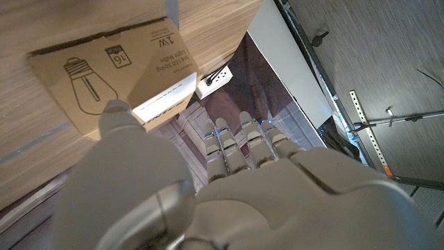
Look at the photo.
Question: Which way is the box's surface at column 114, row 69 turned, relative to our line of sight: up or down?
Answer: up

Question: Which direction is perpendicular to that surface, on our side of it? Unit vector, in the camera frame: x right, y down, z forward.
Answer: (0.44, -0.19, -0.88)

